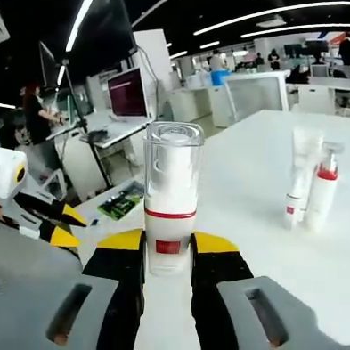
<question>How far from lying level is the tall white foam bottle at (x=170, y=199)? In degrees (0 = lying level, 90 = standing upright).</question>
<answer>72 degrees</answer>
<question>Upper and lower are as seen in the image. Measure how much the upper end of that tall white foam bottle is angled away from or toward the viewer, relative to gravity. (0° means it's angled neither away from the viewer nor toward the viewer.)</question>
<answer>6 degrees away</answer>
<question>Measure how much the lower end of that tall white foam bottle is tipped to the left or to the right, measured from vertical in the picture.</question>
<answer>4 degrees left</answer>
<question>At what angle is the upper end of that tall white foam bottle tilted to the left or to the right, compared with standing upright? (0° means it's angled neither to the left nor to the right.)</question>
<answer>17 degrees right</answer>
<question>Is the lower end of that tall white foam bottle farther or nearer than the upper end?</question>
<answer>farther</answer>
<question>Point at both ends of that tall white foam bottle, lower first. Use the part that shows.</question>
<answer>(x=165, y=274) and (x=174, y=122)</answer>
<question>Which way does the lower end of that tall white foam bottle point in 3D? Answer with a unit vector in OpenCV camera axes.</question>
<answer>x=-0.06, y=0.94, z=0.35</answer>
